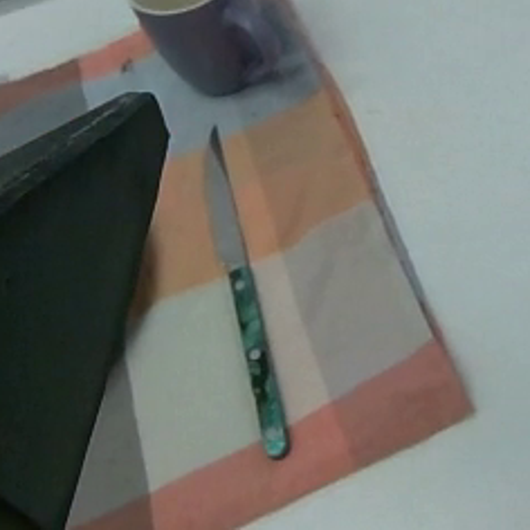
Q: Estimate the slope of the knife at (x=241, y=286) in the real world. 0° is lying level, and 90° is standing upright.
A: 1°.
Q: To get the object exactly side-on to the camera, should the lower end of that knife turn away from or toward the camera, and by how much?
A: Turn it away from the camera by 34°.
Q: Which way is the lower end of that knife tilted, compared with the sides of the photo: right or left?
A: Right.
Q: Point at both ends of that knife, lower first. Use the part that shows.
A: (x=282, y=457) and (x=203, y=129)
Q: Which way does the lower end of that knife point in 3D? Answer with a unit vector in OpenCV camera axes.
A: x=0.24, y=0.79, z=-0.56
